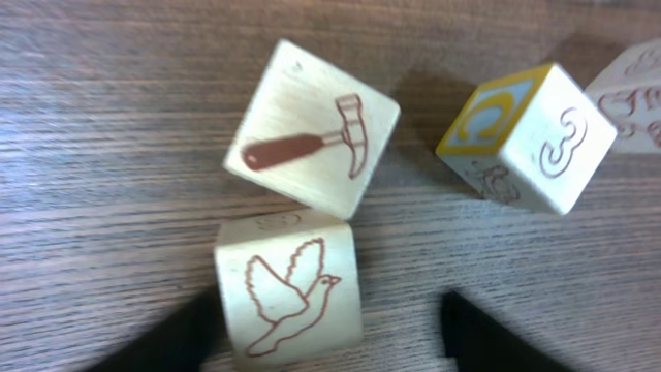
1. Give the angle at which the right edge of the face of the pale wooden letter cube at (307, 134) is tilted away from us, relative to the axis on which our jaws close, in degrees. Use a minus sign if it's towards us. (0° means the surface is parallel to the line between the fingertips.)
14
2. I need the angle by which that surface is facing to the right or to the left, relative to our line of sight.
10° right
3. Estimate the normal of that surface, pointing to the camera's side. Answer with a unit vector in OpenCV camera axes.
[0.24, 0.10, -0.97]
